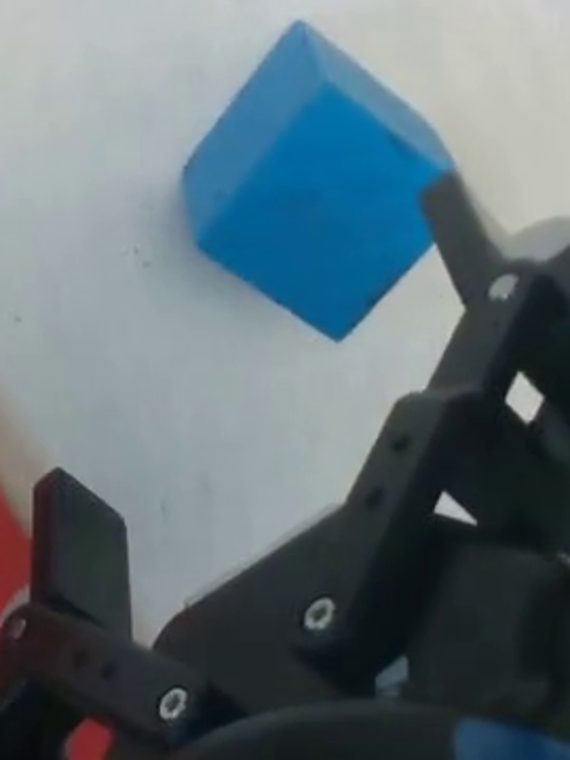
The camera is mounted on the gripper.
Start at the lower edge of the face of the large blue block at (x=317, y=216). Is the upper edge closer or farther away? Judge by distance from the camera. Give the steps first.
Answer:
Normal (right, down, forward): (0.07, 0.53, -0.84)
Result: Closer
